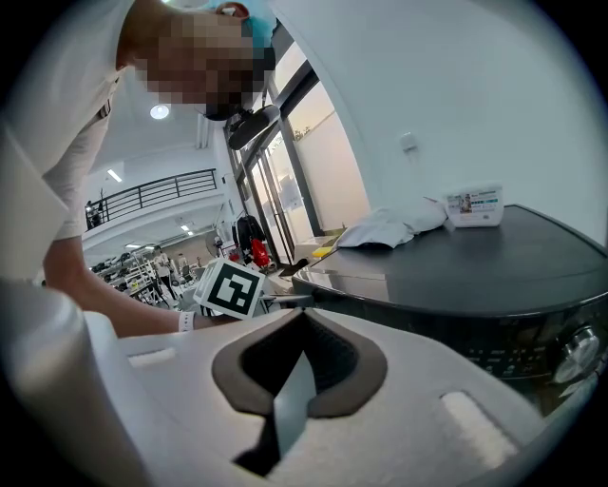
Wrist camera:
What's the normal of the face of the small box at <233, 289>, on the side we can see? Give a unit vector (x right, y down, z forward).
x=0.54, y=-0.37, z=-0.76

